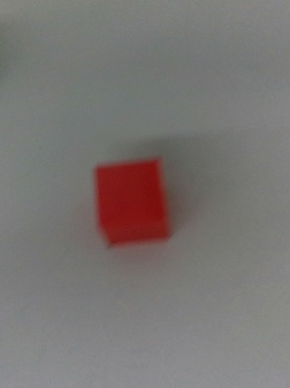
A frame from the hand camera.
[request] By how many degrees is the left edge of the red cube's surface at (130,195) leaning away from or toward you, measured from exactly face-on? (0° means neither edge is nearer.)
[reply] 6° away from me.
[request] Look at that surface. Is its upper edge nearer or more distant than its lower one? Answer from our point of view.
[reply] More distant.
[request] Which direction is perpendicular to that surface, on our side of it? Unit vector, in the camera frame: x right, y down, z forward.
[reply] (-0.07, -0.37, -0.93)
